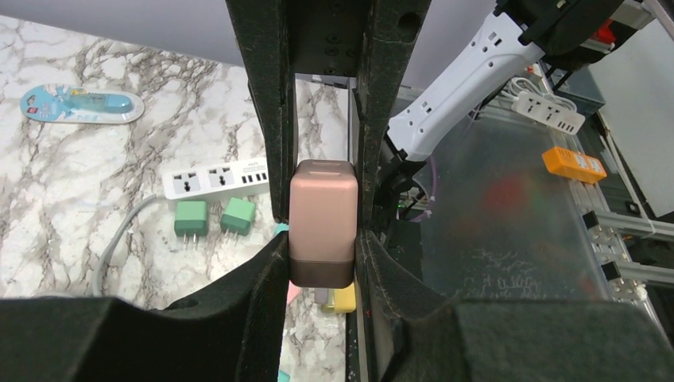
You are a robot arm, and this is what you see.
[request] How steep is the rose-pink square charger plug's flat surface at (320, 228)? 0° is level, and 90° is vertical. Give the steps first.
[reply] Normal (right, down, forward): (-0.02, 0.23, -0.97)
Up: (0.24, -0.51, -0.83)
Result: 47°
